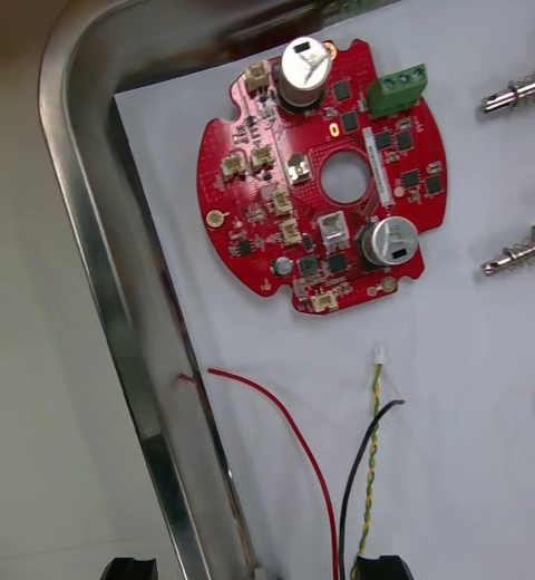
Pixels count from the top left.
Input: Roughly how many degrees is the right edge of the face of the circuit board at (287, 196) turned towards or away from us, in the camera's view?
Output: 5 deg away.
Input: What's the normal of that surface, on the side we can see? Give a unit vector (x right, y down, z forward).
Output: x=0.05, y=0.01, z=-1.00
